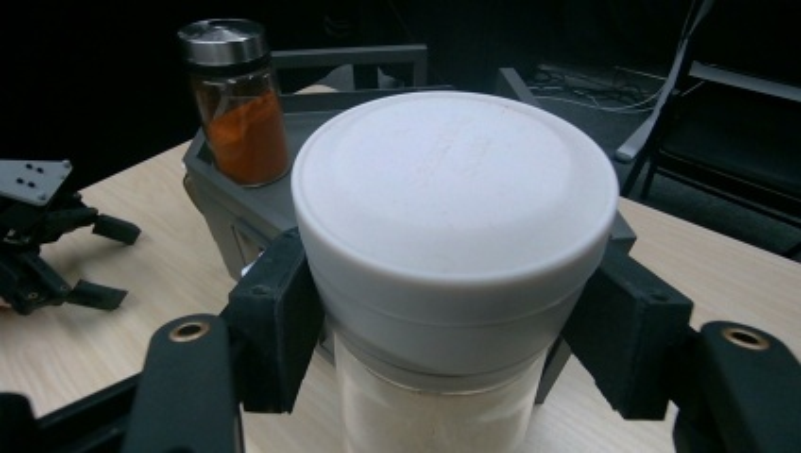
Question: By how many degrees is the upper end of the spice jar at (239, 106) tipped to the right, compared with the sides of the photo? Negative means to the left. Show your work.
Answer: Ends: upper (220, 18); lower (256, 184)
Result: -12

